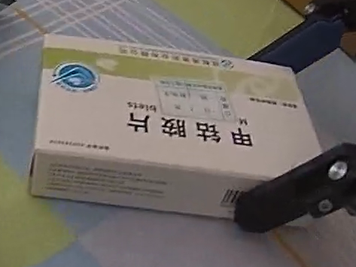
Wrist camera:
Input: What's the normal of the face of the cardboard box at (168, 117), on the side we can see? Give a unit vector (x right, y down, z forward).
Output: (0.26, -0.68, -0.69)
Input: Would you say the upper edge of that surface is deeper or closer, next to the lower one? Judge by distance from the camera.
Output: Deeper
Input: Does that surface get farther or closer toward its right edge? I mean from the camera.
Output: Farther
